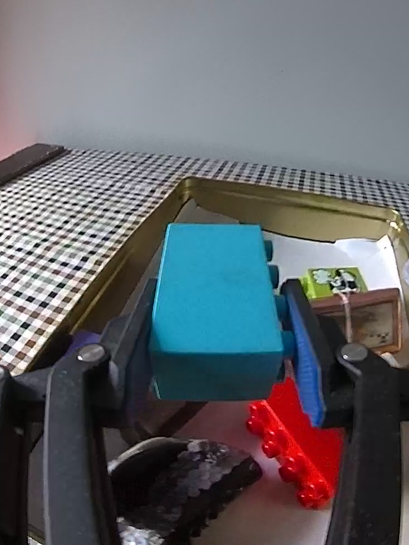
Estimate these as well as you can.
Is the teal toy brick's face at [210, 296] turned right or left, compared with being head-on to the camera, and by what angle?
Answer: 0°
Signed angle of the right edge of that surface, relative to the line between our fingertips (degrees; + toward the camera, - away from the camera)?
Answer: -1
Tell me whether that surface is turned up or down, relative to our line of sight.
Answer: Up
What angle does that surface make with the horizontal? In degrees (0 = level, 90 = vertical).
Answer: 8°
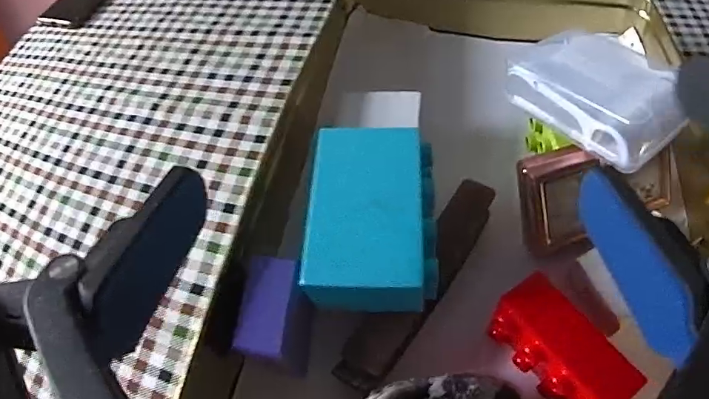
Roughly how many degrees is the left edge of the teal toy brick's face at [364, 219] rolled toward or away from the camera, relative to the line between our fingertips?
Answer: 5° away from the camera
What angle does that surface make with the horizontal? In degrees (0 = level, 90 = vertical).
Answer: 2°
